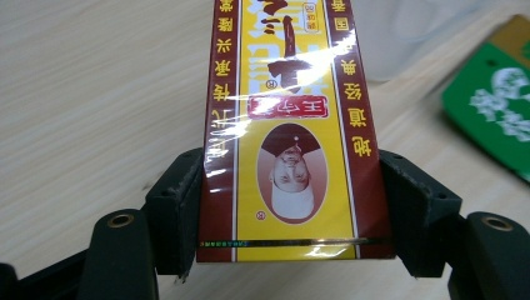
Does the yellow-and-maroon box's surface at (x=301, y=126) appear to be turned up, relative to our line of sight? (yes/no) yes
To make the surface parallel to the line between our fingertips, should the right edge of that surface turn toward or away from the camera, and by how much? turn it toward the camera by 1°
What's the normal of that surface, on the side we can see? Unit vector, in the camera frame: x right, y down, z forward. [0.02, -0.36, -0.93]
